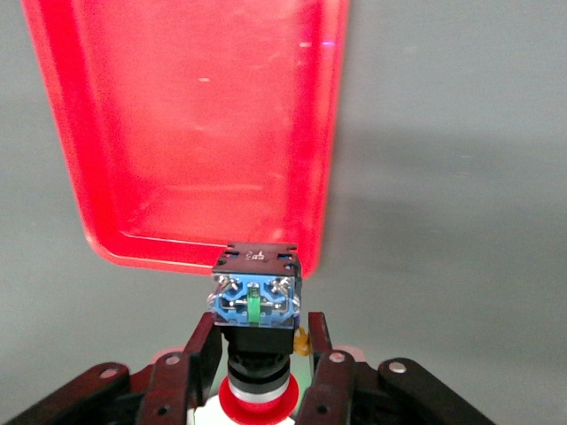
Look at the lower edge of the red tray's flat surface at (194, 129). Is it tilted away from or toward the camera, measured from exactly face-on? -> away from the camera
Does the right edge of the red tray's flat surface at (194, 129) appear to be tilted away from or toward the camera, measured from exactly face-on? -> toward the camera
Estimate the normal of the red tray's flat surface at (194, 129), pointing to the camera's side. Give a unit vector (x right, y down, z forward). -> x=-0.12, y=0.46, z=-0.88
